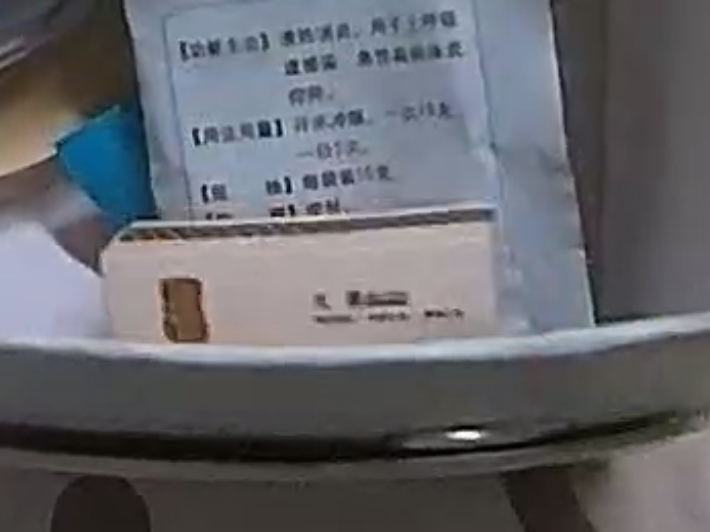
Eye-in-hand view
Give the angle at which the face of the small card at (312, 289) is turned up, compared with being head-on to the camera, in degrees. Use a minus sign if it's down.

-2

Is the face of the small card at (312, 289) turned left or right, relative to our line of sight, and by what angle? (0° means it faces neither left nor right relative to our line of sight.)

left by 10°

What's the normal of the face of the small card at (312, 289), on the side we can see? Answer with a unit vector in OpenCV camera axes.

x=-0.14, y=0.02, z=-0.99

